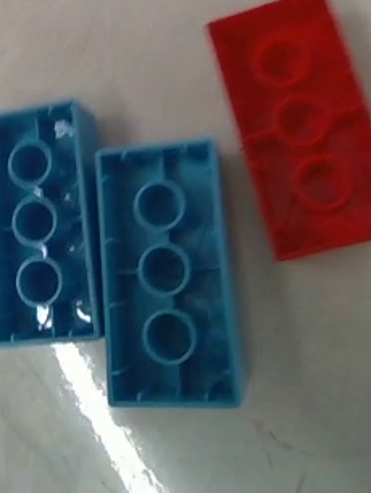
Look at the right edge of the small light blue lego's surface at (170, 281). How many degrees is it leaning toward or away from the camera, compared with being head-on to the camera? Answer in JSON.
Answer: {"direction": "toward", "degrees": 8}
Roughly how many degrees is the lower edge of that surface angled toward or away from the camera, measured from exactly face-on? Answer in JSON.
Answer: {"direction": "none", "degrees": 0}
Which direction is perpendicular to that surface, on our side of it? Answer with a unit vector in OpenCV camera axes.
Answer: [-0.12, -0.05, -0.99]
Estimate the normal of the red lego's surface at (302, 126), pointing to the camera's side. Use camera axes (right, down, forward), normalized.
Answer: [-0.17, -0.03, -0.99]
